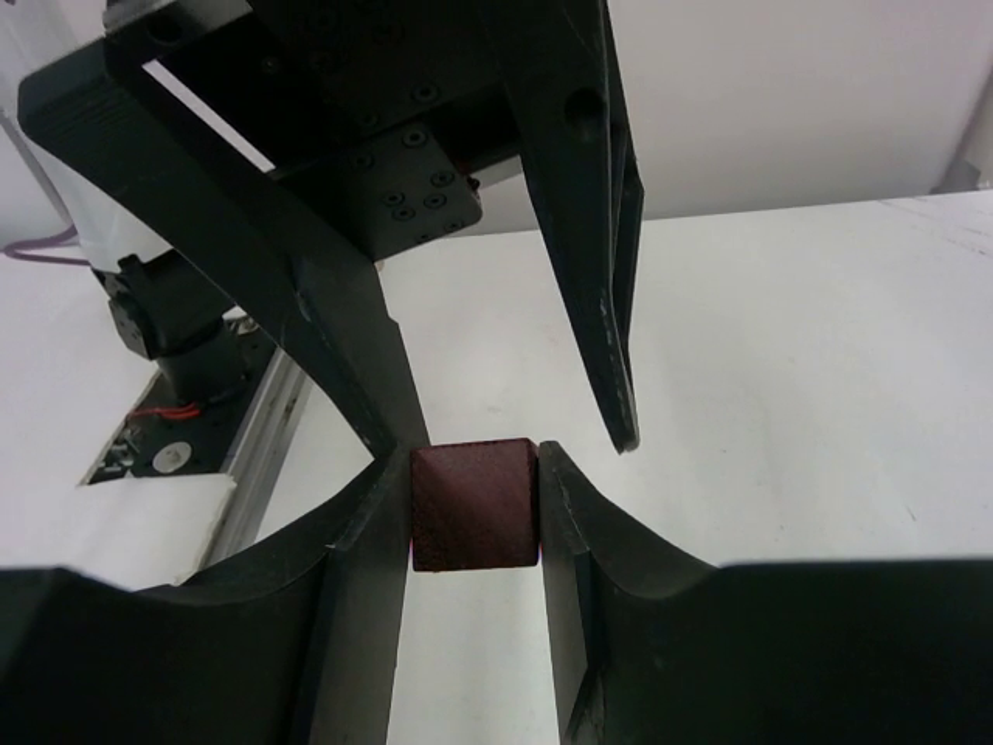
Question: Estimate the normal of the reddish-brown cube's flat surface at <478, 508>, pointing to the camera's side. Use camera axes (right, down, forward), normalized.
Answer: (-0.14, -0.25, -0.96)

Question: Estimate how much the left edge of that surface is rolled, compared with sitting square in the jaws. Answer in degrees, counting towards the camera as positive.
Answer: -7

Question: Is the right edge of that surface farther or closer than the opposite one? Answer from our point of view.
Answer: closer

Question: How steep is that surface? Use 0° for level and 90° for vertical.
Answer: 34°

